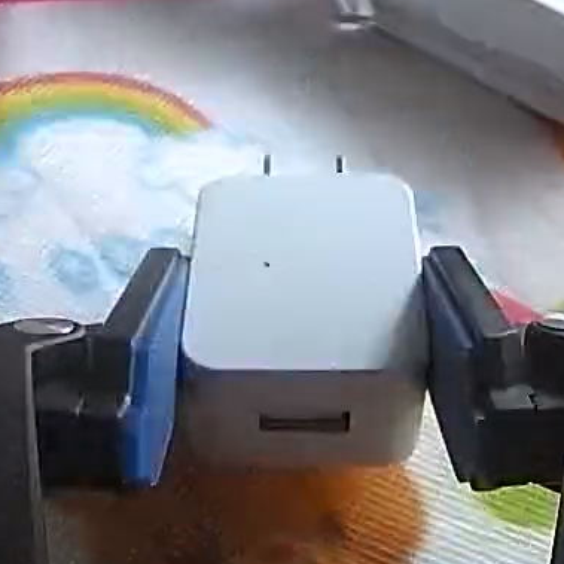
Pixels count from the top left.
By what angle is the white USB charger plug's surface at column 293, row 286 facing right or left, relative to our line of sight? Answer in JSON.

{"direction": "none", "degrees": 0}

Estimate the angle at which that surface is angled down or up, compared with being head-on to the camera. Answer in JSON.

{"direction": "up", "degrees": 42}

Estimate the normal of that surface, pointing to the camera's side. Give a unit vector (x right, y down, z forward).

x=-0.01, y=-0.68, z=-0.74

